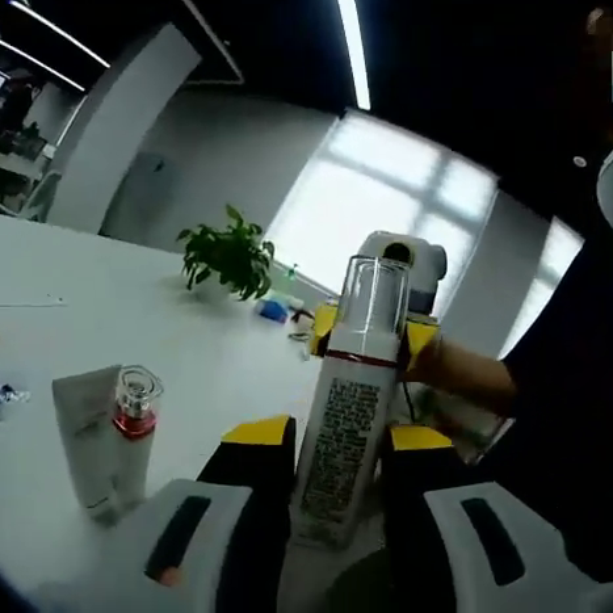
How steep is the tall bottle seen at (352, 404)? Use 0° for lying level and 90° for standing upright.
63°
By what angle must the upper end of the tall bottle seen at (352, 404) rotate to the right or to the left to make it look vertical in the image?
turn it left by 13°
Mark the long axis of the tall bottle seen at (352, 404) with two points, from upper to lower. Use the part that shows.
(382, 259) and (315, 545)
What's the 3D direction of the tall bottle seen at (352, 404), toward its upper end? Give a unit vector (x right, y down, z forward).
x=0.26, y=-0.92, z=0.28
